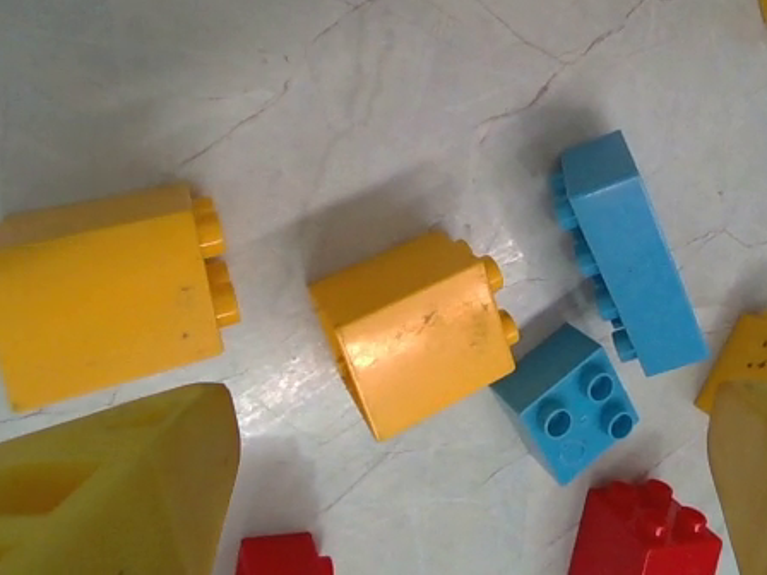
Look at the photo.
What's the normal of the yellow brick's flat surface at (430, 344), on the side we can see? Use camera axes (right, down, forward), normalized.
(0.29, 0.31, -0.90)
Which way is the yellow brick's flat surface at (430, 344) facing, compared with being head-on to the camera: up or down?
down
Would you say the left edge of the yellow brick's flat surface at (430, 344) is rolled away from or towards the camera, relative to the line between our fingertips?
towards the camera
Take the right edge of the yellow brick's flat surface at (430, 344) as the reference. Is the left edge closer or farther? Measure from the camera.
closer
